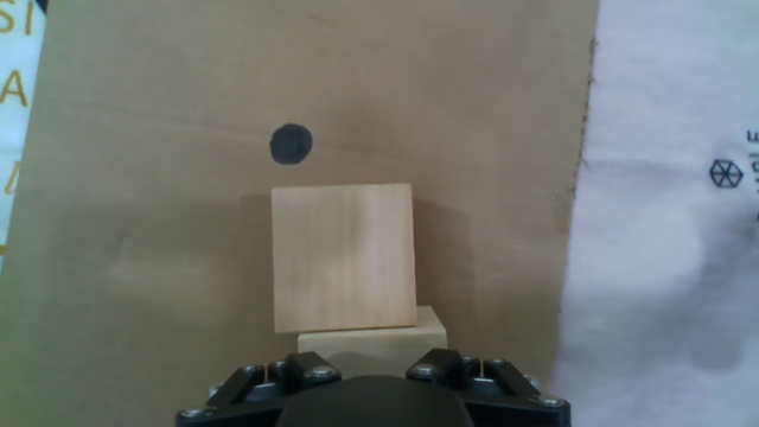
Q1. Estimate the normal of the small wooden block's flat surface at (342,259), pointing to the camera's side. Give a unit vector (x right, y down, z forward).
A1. (0.03, -0.12, -0.99)

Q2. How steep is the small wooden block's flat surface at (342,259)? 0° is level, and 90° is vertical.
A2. 7°

